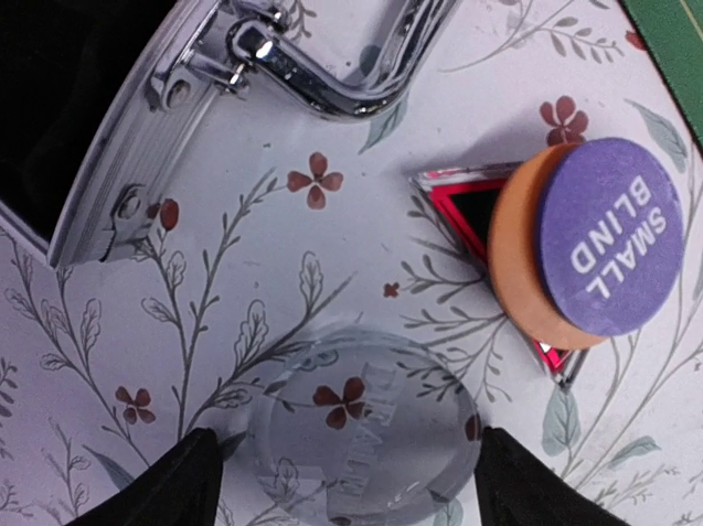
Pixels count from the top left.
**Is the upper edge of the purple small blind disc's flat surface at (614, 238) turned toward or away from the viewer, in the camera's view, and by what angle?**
Toward by 3 degrees

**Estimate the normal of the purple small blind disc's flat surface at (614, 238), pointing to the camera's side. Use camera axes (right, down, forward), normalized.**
(0.00, 0.10, -0.99)

